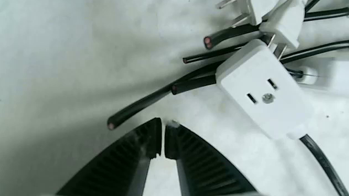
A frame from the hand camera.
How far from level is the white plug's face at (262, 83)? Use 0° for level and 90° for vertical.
29 degrees
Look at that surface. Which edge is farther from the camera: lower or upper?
the lower edge
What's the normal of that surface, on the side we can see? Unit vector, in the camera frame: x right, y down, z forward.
[0.01, 0.41, -0.91]
